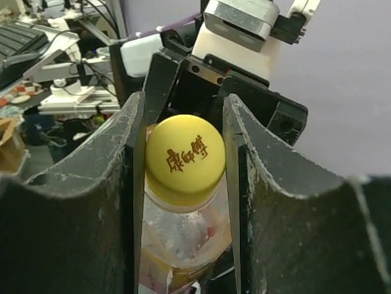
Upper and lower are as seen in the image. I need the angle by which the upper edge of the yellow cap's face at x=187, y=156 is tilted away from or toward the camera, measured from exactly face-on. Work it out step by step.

Normal (right, down, forward): x=0.14, y=-0.19, z=-0.97
Result: 9 degrees away.

